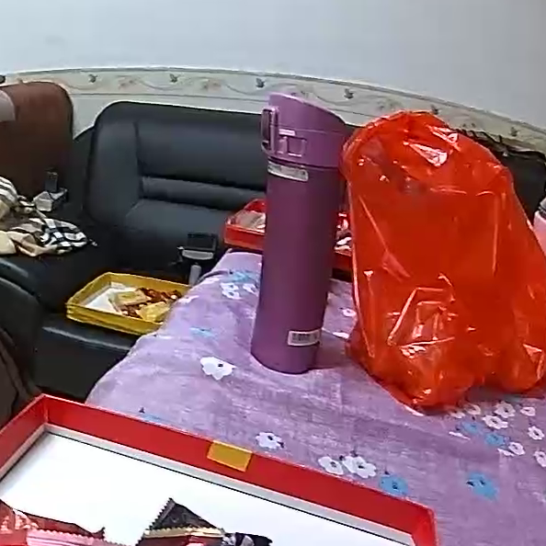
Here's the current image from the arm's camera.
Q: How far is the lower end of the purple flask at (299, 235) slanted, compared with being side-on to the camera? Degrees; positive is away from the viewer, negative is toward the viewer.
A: 15
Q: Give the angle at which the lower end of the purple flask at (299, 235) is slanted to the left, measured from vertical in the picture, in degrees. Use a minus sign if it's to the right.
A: 5
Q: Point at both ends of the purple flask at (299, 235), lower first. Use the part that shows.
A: (280, 372) and (305, 97)
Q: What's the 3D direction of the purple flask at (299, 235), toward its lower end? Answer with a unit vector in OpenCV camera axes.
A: [-0.13, 0.94, 0.32]
